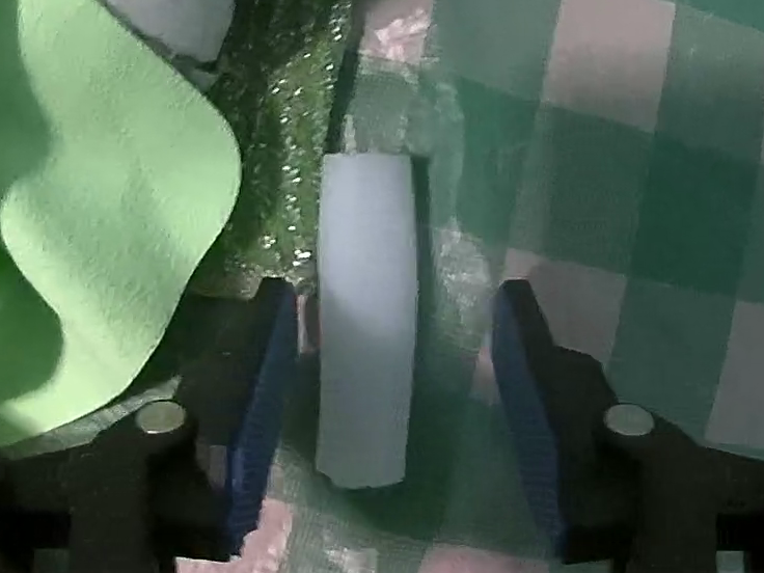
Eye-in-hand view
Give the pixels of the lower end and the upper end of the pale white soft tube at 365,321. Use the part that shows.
363,487 and 368,154
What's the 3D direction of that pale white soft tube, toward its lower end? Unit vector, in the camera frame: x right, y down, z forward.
(-0.01, 1.00, -0.03)
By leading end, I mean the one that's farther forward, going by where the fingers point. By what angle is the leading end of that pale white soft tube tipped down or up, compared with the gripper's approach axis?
60 deg up
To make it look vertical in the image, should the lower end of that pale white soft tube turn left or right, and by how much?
Turn it 1 deg right
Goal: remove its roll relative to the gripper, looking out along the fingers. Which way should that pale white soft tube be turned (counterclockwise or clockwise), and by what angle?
Turn it 1 deg counterclockwise
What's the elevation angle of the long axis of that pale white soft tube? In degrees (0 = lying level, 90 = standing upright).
6 deg
